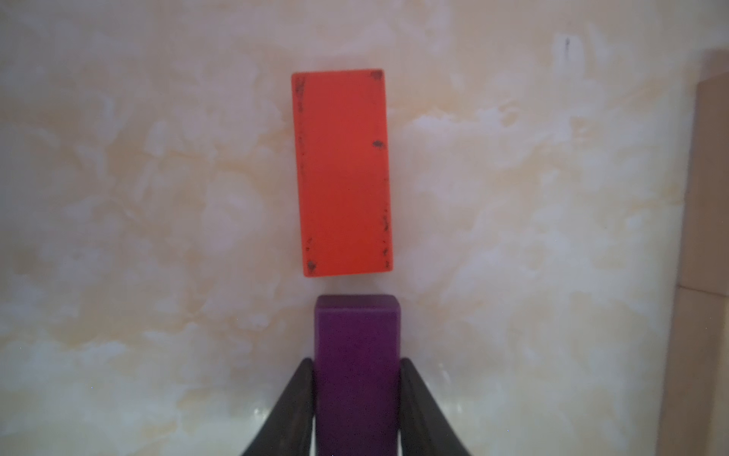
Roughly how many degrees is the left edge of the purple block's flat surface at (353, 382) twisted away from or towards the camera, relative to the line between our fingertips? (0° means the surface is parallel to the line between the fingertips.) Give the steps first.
Normal (right, down, forward): [0.06, -0.02, -1.00]
Line between the fingertips: [1.00, 0.00, 0.03]
Result: towards the camera by 2°

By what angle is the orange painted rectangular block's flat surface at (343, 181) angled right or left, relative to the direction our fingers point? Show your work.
Normal (right, down, forward): [0.07, 0.06, -1.00]
Fingers: [-0.03, -0.46, 0.89]
Result: right by 2°

